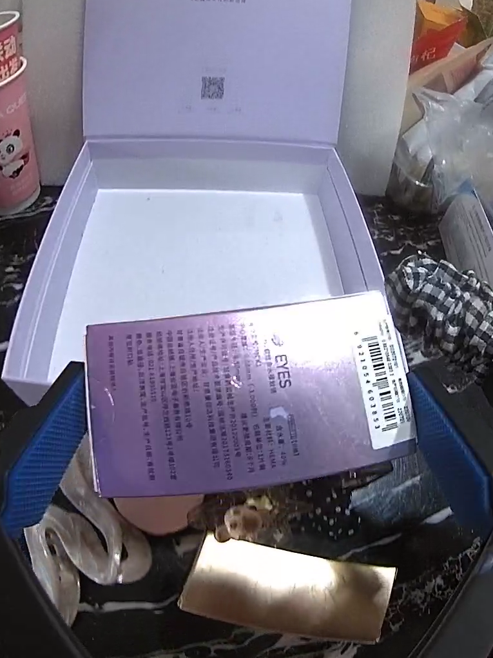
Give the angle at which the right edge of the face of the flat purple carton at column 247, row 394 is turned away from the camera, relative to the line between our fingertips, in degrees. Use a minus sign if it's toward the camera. 1
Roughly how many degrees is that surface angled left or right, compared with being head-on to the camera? 2 degrees right.
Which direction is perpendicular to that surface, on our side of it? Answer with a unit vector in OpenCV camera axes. x=0.04, y=-0.25, z=-0.97
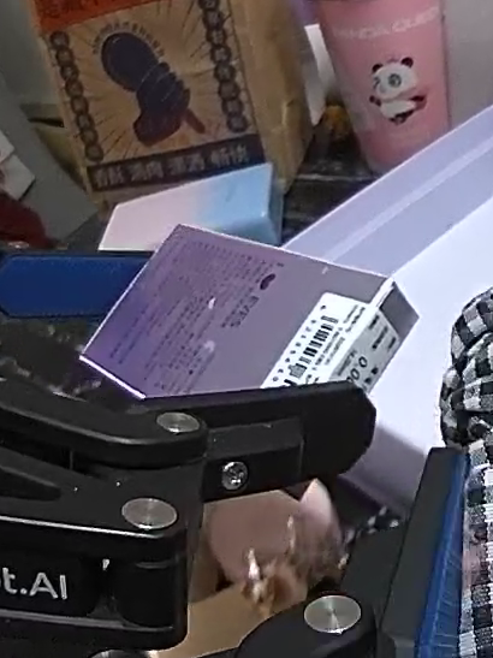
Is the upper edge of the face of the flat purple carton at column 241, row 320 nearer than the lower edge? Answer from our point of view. No.
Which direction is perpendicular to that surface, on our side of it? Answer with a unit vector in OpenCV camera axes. x=-0.56, y=-0.56, z=-0.61
